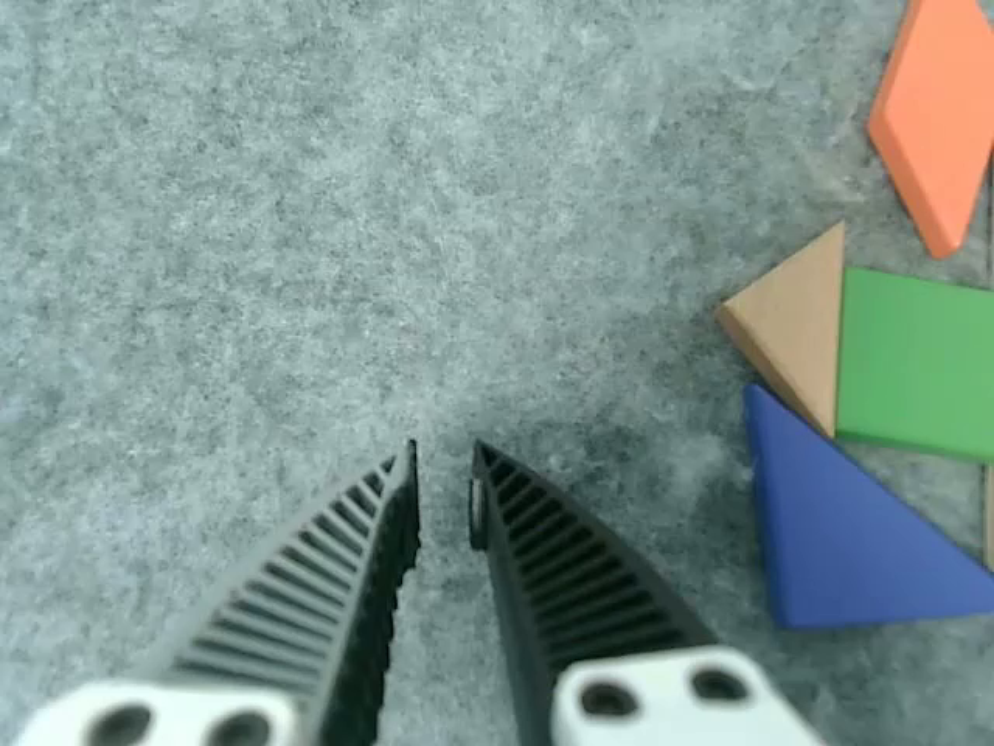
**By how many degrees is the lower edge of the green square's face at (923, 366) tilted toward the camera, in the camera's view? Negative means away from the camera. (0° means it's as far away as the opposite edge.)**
15

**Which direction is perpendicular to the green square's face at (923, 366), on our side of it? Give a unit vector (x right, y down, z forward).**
[-0.01, -0.22, -0.98]

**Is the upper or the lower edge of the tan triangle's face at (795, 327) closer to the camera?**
Lower.

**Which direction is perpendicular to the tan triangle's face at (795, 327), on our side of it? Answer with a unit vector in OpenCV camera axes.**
[0.00, -0.23, -0.97]

